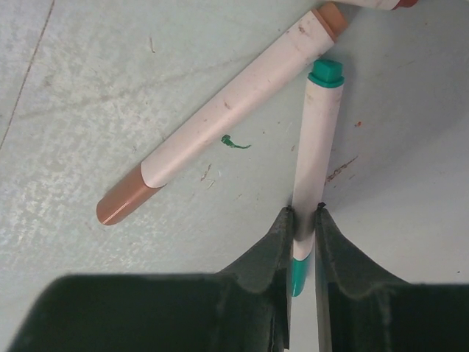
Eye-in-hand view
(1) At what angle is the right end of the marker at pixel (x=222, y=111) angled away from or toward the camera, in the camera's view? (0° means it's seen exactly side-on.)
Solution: 28° toward.
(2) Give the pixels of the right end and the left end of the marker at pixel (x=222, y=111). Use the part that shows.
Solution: (x=339, y=11) and (x=97, y=219)
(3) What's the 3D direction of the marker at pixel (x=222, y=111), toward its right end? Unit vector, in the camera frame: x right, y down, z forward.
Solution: (0.70, -0.54, -0.47)
